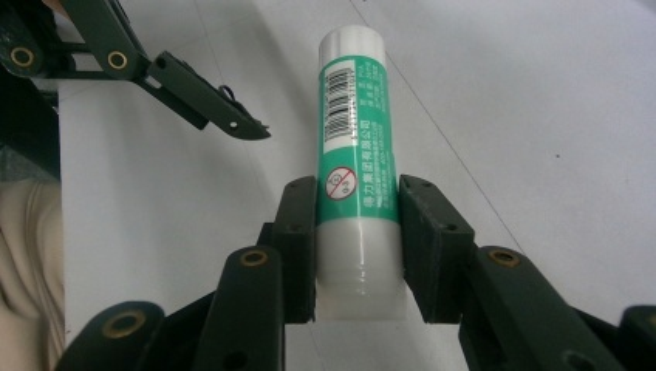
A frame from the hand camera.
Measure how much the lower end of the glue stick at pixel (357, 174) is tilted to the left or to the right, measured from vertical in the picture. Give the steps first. Ends: lower (361, 319); upper (352, 25)
Result: 2° to the right.
